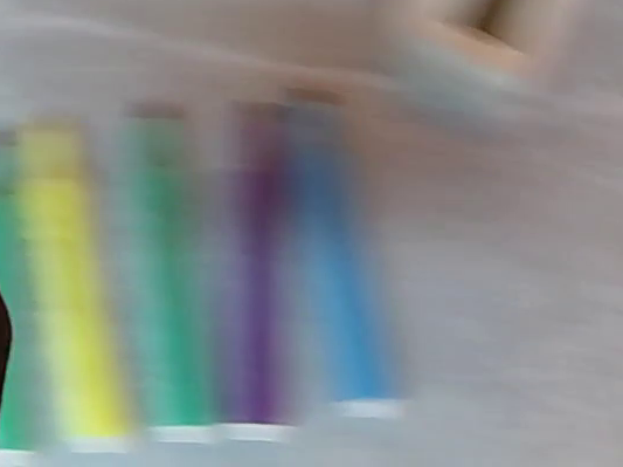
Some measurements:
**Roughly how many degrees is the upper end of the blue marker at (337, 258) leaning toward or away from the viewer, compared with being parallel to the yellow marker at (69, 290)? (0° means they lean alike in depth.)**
1° away

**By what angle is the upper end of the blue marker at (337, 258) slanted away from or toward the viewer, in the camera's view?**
15° away

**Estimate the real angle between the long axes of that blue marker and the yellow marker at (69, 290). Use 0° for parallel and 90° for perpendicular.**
6°

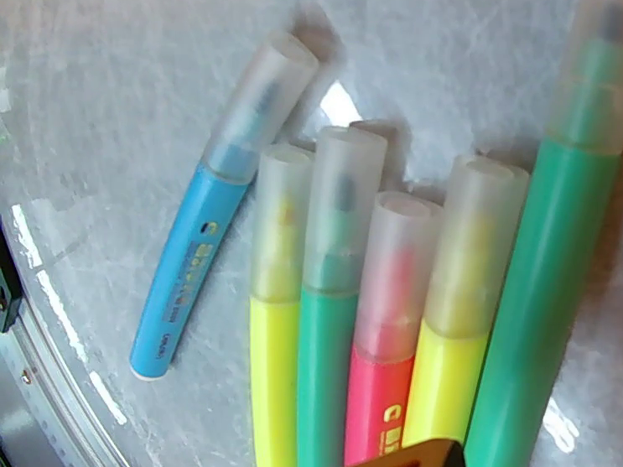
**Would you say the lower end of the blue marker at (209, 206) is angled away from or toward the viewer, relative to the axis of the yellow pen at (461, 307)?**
away

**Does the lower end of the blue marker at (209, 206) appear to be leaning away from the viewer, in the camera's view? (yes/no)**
yes

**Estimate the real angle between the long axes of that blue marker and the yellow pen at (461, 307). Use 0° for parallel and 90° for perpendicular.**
27°

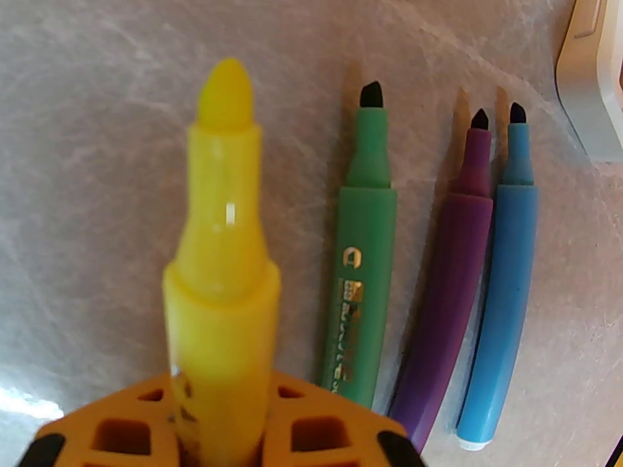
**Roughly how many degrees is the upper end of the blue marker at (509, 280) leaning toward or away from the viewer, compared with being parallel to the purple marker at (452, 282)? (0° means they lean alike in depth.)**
7° toward

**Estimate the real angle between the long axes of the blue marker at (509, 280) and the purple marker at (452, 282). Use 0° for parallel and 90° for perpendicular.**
10°

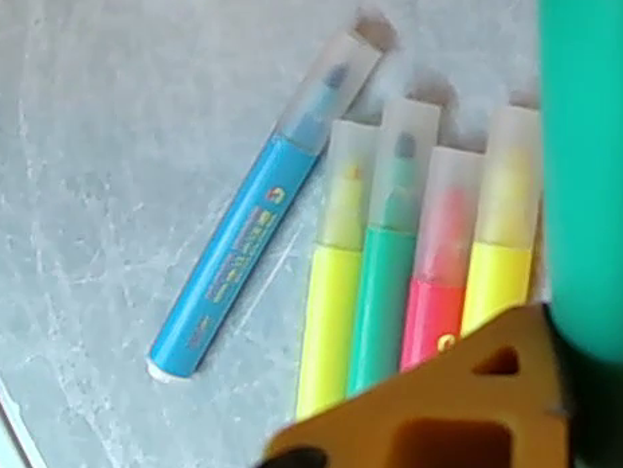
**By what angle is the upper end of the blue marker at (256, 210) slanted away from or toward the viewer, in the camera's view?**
21° toward

